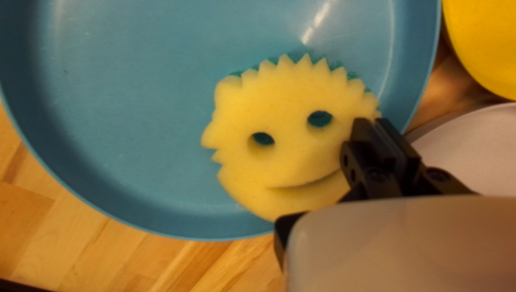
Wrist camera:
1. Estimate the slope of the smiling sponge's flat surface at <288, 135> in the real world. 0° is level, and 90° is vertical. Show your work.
Normal (right, down, forward): [-0.02, 0.40, -0.92]
Up: [0.19, 0.48, -0.86]
Result: 14°
